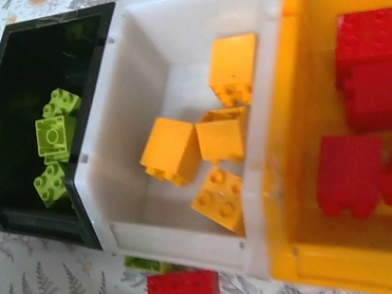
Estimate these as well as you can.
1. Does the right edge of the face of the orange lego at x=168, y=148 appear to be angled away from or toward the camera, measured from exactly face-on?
toward
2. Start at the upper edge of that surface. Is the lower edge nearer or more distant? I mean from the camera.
nearer
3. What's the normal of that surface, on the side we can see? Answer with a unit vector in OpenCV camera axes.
(-0.32, -0.33, -0.89)
